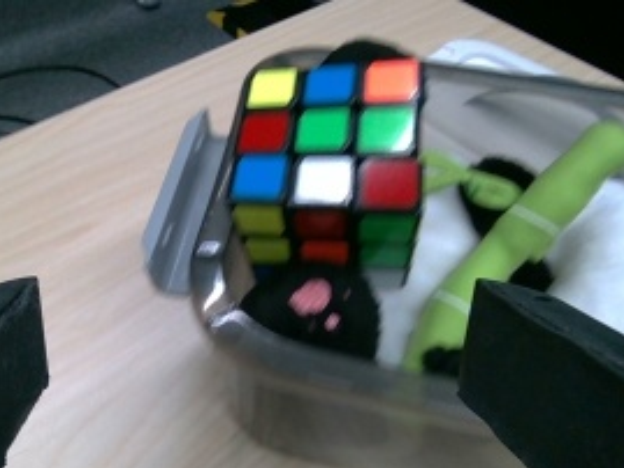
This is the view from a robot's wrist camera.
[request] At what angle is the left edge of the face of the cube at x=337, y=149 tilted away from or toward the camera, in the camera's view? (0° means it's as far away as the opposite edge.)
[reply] 3° away
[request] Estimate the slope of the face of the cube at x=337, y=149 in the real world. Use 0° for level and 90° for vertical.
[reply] 19°
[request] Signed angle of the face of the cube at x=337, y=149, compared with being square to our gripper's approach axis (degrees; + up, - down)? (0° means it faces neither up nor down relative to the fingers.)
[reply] 41
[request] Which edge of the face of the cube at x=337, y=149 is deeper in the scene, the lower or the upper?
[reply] upper
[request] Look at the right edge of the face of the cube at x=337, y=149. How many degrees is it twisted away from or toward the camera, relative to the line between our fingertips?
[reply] 14° toward
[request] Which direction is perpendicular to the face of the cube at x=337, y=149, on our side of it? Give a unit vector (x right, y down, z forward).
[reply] (-0.07, -0.46, -0.89)
